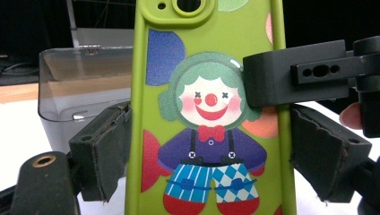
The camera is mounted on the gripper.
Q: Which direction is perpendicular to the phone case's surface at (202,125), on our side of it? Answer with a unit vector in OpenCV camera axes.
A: (0.01, -0.16, -0.99)
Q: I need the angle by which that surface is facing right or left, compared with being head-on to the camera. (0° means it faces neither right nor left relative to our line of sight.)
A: 4 deg right
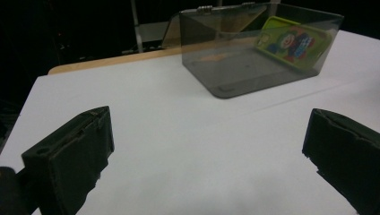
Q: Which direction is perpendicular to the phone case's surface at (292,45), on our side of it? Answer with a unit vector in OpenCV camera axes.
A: (0.40, 0.54, -0.75)
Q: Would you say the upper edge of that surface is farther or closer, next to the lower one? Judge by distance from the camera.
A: closer
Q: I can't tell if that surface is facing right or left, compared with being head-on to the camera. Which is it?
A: right
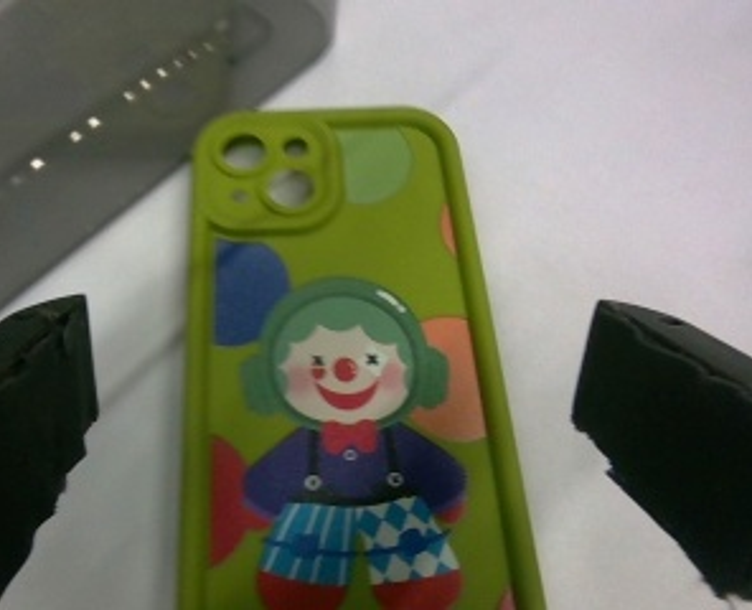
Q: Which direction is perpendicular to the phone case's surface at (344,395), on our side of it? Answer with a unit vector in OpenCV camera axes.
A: (0.14, -0.39, -0.91)
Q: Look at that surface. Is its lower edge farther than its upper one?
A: no
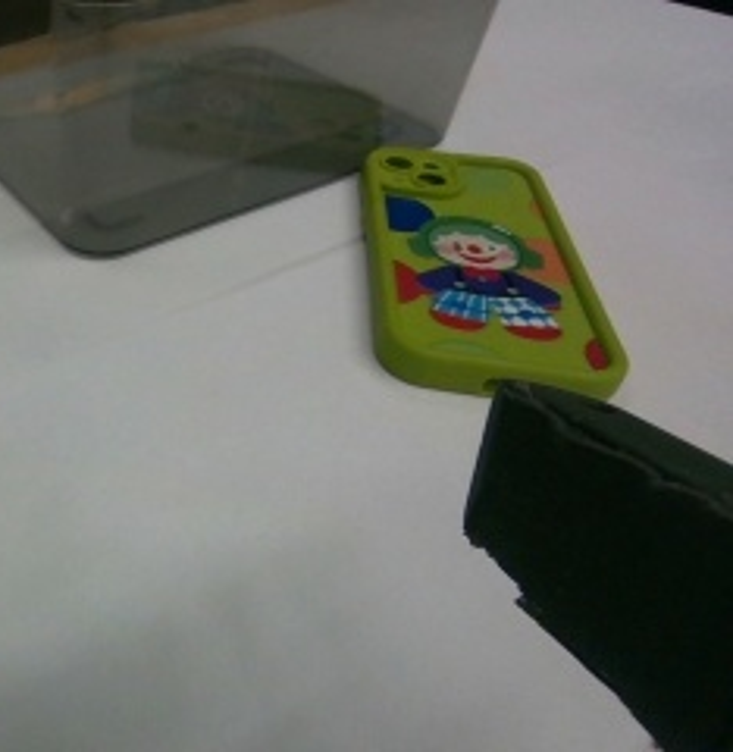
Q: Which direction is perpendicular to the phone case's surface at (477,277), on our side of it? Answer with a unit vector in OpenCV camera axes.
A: (0.27, -0.71, -0.66)
